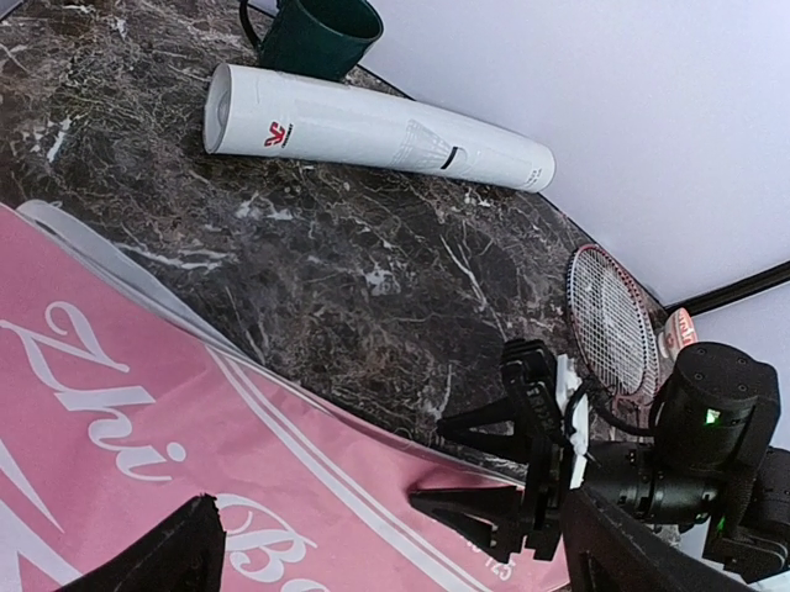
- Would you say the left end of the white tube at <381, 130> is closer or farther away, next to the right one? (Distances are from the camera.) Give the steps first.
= Ends: left <205, 106>; right <553, 173>
Axis, right to left (right, down, forward): [-0.77, 0.08, -0.63]
Result: closer
